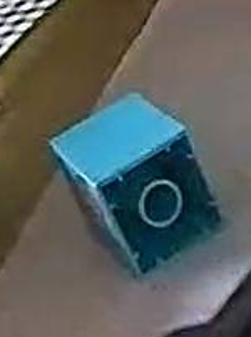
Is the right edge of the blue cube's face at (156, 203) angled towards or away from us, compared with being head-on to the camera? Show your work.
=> Normal (right, down, forward): [0.37, 0.31, -0.87]
Result: Away from us
